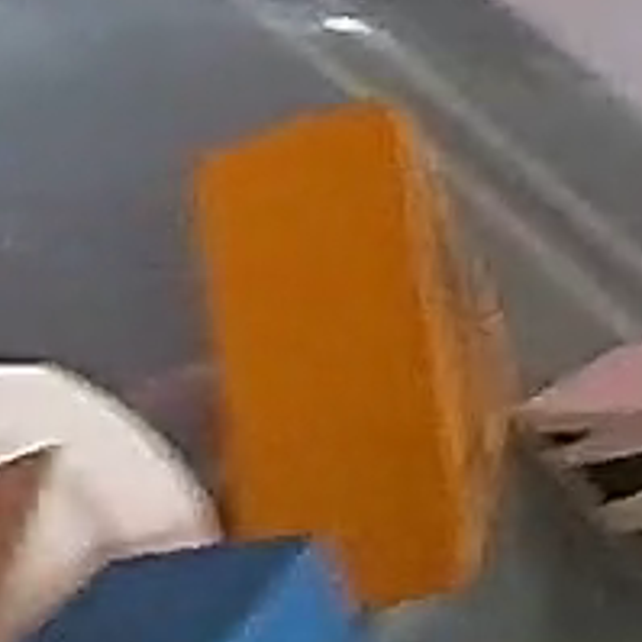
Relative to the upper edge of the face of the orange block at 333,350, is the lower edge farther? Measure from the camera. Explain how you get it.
Normal (right, down, forward): x=-0.39, y=-0.15, z=-0.91
Result: no
